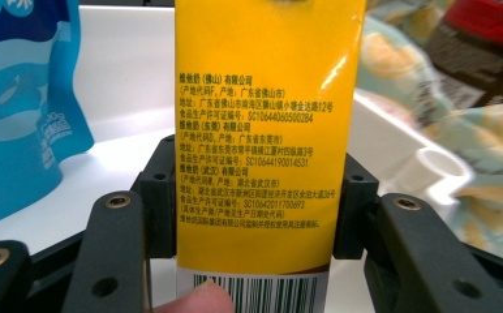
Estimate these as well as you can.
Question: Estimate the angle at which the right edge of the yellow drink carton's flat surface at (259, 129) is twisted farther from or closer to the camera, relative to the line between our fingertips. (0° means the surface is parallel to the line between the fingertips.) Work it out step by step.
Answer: Normal (right, down, forward): (0.08, 0.23, -0.97)
Line between the fingertips: (1.00, 0.00, 0.09)
Result: 0°.

